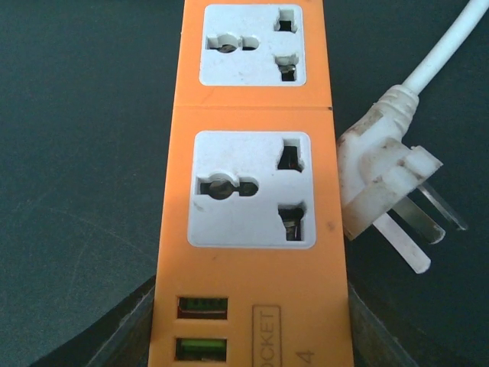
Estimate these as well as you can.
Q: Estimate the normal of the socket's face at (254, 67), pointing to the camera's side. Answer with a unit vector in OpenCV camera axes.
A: x=0.01, y=-0.29, z=-0.96
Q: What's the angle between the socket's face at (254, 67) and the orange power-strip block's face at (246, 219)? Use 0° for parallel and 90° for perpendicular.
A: 1 degree
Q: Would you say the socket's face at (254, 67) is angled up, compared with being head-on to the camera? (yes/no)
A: yes
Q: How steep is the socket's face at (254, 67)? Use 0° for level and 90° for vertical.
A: 14 degrees
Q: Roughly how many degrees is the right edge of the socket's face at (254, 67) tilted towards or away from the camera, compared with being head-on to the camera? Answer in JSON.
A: {"direction": "away", "degrees": 2}
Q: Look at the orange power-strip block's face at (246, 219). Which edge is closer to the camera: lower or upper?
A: the lower edge
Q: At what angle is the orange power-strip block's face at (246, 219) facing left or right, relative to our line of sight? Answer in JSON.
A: {"direction": "none", "degrees": 0}
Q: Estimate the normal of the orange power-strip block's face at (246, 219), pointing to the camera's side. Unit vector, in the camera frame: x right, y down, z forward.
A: x=0.00, y=-0.30, z=-0.95
